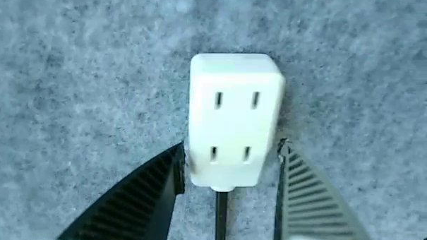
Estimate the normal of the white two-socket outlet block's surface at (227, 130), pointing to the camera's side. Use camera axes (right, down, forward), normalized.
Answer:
(0.01, 0.58, -0.82)
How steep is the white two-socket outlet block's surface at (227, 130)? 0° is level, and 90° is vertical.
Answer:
6°
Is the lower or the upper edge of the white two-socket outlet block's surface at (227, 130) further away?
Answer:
the lower edge
